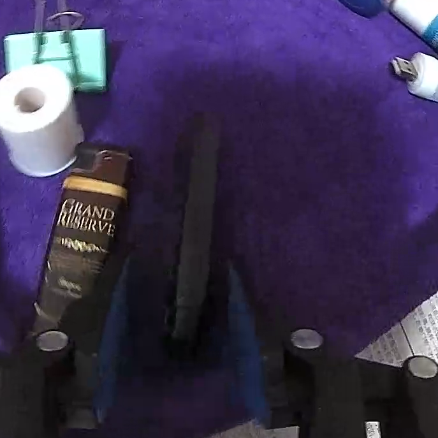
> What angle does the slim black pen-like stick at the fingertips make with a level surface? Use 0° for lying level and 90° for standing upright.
1 deg.
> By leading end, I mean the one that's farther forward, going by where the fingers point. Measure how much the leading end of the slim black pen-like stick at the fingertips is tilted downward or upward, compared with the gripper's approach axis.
Upward by 46 deg.
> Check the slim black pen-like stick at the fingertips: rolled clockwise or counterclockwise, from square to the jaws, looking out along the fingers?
Clockwise.
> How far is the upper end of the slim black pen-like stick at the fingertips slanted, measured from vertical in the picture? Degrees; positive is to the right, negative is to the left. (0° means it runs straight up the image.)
6
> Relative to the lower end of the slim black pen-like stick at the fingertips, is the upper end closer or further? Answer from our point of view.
Further.
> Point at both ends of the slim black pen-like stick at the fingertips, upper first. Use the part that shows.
column 208, row 119 and column 184, row 342
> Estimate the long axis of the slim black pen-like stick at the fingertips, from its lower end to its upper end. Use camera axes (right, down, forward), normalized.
[0.08, -0.93, 0.36]
